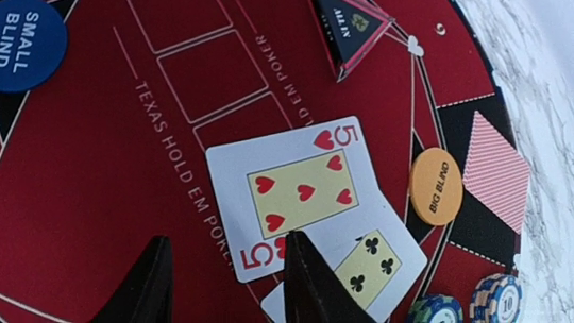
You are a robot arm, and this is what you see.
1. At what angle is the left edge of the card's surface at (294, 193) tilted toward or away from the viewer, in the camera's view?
28° toward
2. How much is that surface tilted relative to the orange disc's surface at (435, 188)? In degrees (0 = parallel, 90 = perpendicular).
1°
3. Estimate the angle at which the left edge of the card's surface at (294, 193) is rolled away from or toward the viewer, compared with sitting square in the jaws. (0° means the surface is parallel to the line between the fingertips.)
18° toward
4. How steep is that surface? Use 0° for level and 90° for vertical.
0°
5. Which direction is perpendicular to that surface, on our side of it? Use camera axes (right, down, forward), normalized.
(0.45, -0.17, -0.87)
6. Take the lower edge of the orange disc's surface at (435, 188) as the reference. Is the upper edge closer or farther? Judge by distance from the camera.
Farther
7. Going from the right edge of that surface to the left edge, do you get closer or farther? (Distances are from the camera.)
Closer
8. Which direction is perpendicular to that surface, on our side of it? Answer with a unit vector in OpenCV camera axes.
(0.44, -0.17, -0.88)
